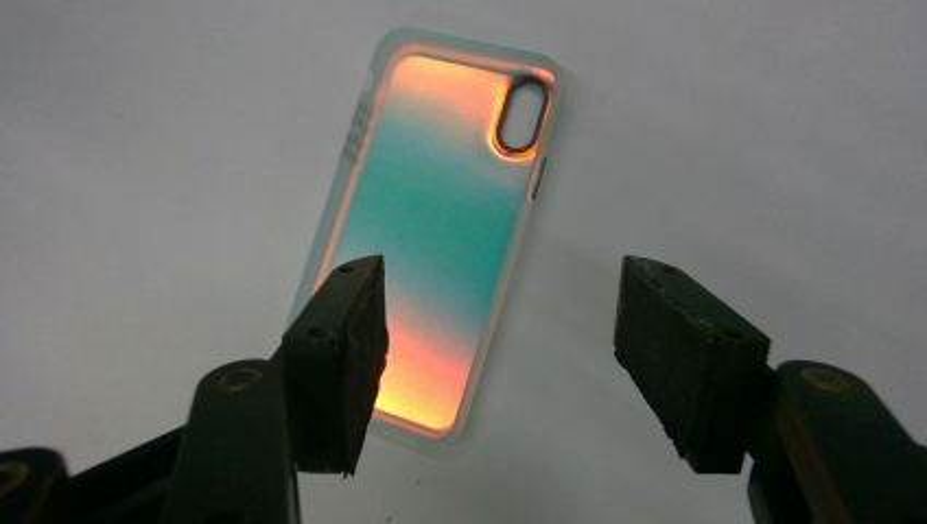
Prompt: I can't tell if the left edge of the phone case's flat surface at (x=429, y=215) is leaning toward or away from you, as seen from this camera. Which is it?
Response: Away.

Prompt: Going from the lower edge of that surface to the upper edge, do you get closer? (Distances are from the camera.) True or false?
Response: False.

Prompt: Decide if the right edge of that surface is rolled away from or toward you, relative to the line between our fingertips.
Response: Toward.

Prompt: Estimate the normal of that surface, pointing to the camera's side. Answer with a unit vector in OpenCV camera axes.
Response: (-0.14, -0.07, -0.99)

